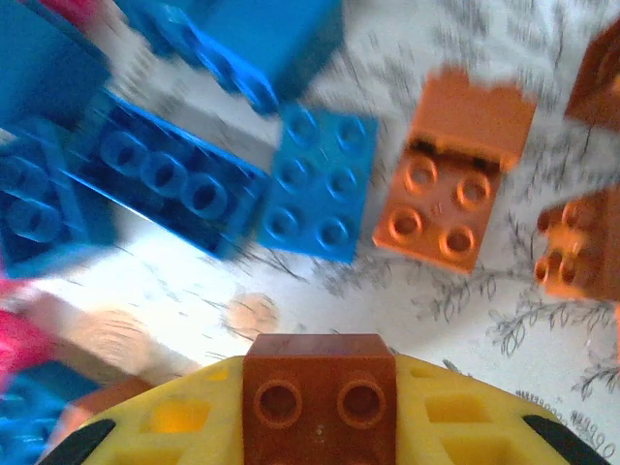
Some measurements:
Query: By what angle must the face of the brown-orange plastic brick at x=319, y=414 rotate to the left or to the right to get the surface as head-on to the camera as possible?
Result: turn it 1° to the right
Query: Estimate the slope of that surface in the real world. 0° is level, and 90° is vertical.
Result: 4°
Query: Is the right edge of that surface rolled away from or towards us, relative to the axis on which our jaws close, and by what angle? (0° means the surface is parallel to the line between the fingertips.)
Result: 2° towards us
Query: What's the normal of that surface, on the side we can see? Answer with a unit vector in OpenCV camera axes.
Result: [-0.04, -0.07, -1.00]
